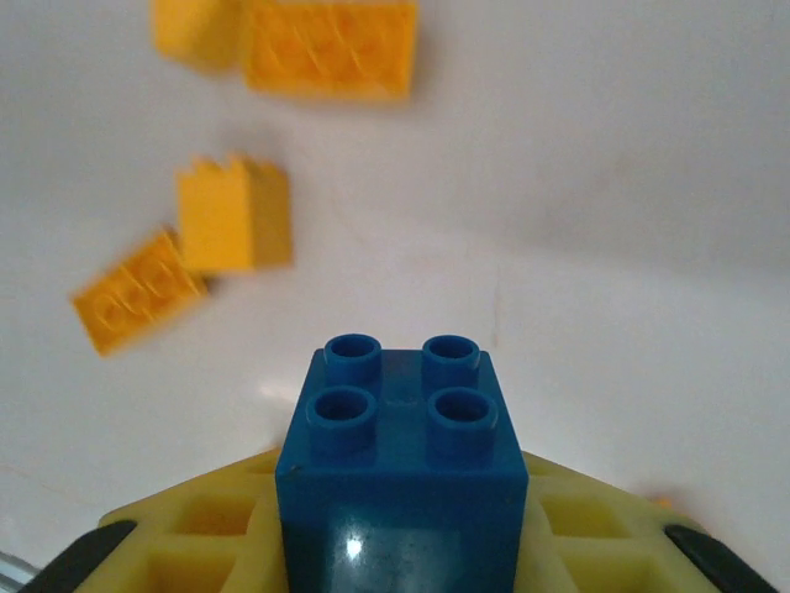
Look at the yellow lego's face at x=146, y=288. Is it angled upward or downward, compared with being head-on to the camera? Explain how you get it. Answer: Normal (right, down, forward): x=-0.28, y=0.14, z=-0.95
Result: downward
